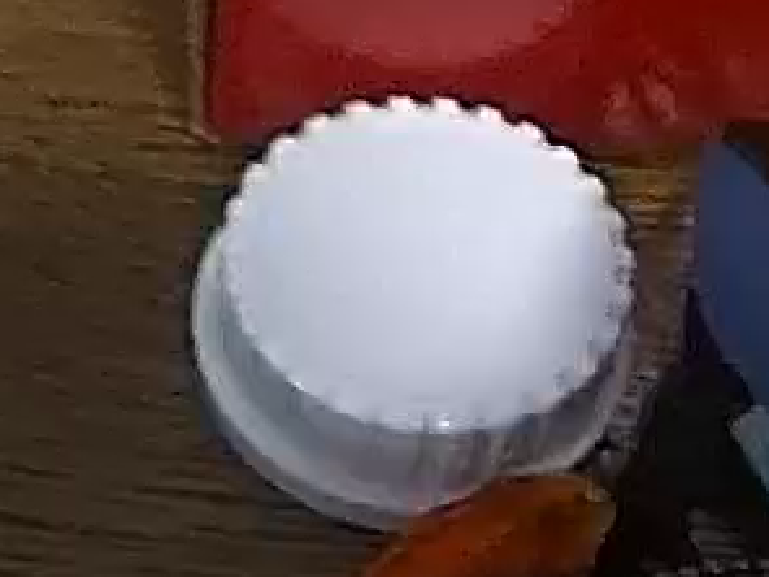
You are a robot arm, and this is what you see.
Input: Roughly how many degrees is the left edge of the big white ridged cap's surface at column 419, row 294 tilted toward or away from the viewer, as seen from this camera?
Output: toward by 5°
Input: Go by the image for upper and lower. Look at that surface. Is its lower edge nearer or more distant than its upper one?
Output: nearer
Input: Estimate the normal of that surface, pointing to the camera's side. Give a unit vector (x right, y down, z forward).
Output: [0.06, -0.49, -0.87]
